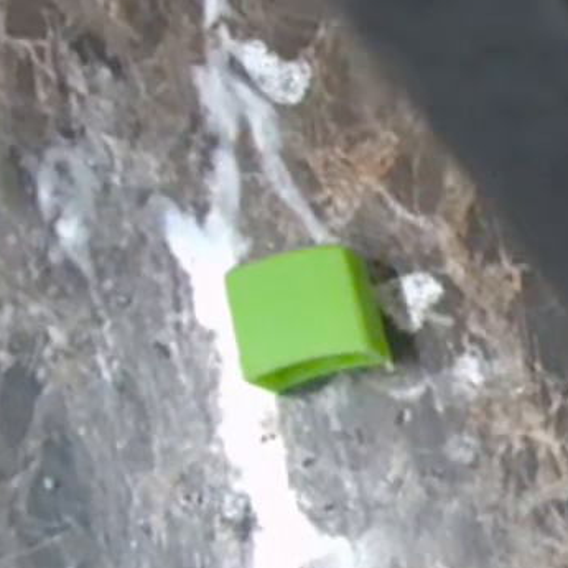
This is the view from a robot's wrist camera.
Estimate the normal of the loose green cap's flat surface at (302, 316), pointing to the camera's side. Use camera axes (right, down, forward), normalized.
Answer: (-0.44, -0.24, -0.86)
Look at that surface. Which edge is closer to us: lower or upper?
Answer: lower
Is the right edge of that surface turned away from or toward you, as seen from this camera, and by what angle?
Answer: 26 deg toward
